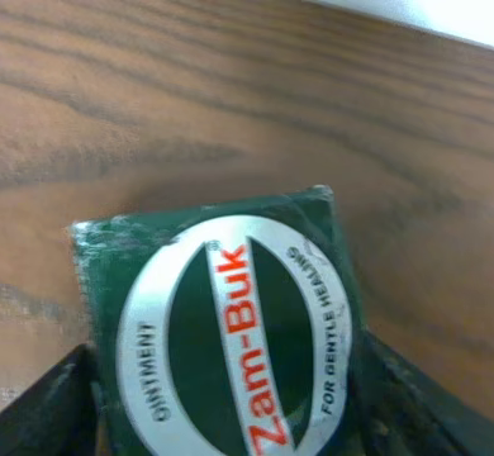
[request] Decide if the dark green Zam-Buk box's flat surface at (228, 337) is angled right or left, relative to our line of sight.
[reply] right
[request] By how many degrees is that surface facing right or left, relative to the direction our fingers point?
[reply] 11 degrees right
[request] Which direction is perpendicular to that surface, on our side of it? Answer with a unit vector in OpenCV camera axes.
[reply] [0.23, -0.14, -0.96]
